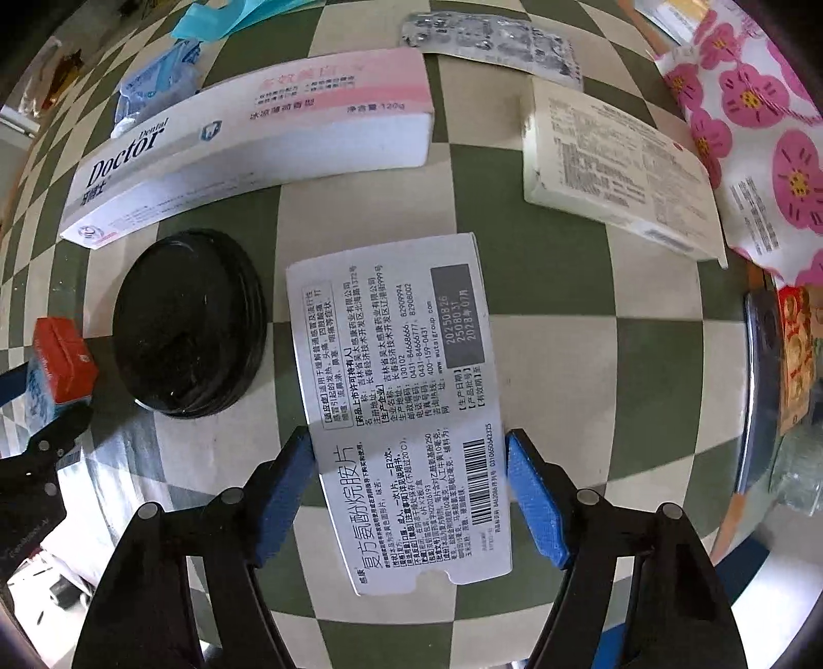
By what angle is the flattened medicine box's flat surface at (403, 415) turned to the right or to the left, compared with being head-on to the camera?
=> 0 deg
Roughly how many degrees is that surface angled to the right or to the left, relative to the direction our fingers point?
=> 1 deg to the right
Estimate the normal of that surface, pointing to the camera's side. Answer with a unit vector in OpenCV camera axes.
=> [0.03, -0.04, -1.00]
